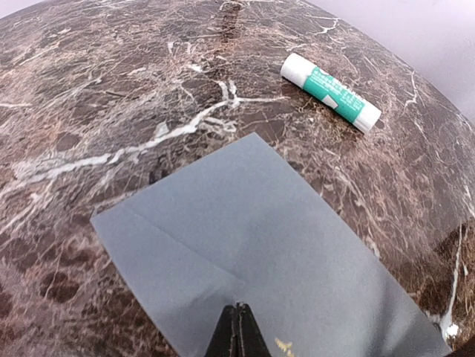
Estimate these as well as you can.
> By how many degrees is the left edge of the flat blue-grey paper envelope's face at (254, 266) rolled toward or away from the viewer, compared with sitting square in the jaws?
toward the viewer by 12°
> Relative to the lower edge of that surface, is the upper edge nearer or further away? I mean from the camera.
further away
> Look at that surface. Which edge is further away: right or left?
the right edge
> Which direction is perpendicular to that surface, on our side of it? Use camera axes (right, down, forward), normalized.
(0.21, -0.56, -0.80)
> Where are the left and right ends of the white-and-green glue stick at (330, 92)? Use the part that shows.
(284, 61) and (374, 125)
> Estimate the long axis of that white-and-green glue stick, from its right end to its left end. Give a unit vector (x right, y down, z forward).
(-0.75, -0.62, 0.21)
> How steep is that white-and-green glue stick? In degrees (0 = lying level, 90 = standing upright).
1°
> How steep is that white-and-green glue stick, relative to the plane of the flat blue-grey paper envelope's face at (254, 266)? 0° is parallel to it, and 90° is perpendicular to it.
2°
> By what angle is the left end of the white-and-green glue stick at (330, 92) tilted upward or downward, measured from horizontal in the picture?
upward by 35°
